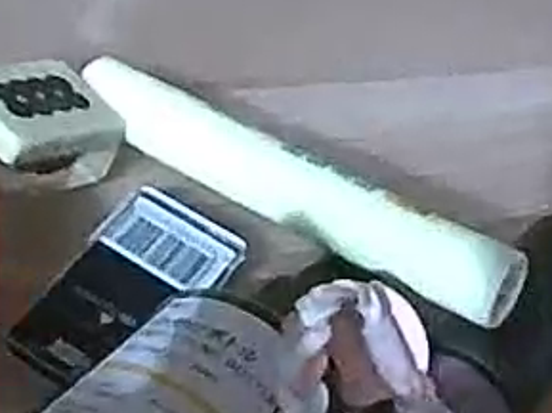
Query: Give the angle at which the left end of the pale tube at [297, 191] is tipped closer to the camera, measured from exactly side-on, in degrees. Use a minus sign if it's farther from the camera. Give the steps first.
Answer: Ends: left [80, 75]; right [516, 301]
Axis, right to left (right, down, forward): (-0.78, -0.42, 0.47)
Result: -29
